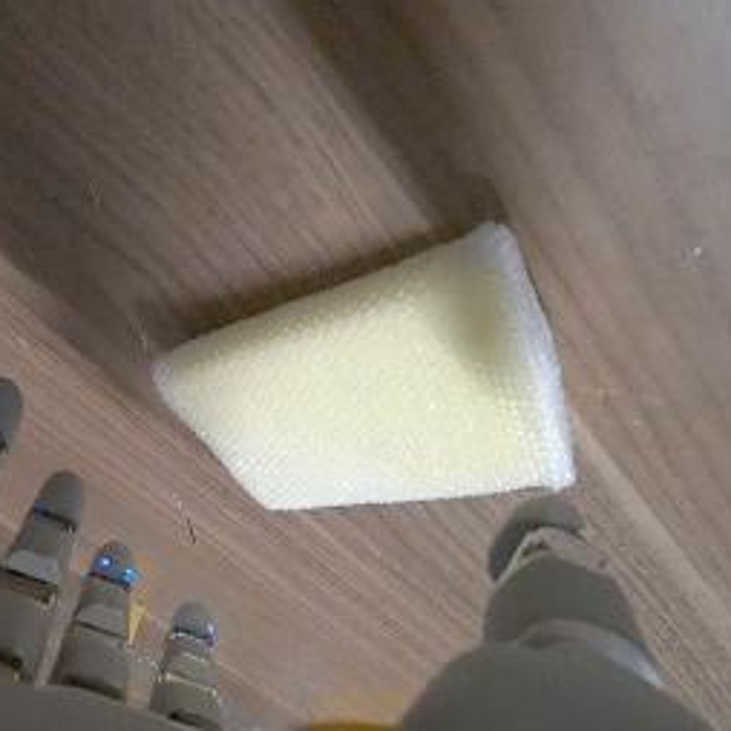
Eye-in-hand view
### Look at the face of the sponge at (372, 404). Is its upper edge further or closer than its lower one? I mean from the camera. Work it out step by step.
Normal (right, down, forward): x=-0.18, y=0.67, z=-0.72
Result: Closer

